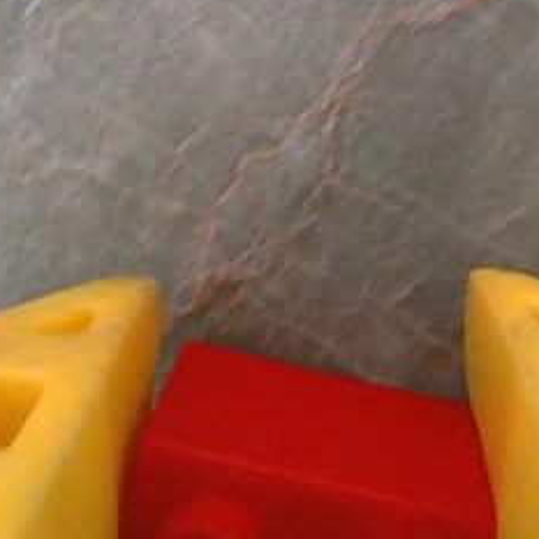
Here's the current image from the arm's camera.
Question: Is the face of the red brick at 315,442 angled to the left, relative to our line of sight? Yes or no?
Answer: No.

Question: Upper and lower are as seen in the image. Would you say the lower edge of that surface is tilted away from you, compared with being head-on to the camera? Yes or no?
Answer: No.

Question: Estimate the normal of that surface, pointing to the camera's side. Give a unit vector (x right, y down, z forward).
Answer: [0.16, -0.89, -0.42]

